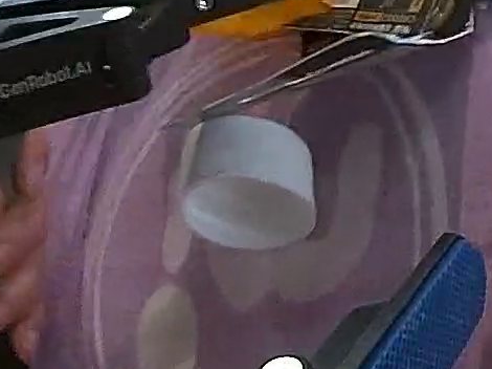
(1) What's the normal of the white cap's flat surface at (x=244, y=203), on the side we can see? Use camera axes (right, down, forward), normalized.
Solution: x=-0.10, y=0.80, z=-0.59
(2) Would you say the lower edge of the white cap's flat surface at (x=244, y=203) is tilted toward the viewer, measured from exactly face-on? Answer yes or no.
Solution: No.
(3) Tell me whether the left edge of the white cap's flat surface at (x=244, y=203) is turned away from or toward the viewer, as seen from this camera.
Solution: Away.
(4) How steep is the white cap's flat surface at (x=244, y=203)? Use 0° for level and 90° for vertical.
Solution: 83 deg.
